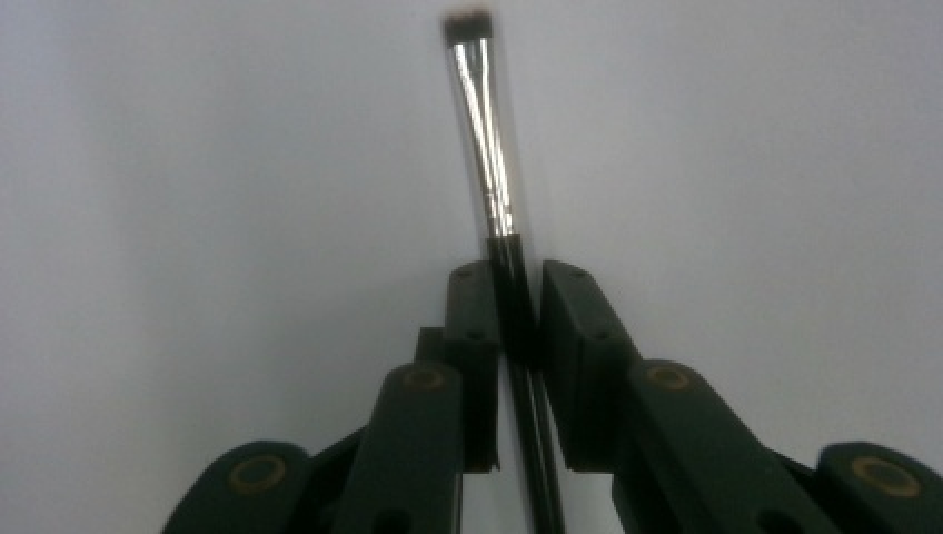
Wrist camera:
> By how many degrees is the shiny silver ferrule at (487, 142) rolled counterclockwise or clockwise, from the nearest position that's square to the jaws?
CCW by 11 degrees
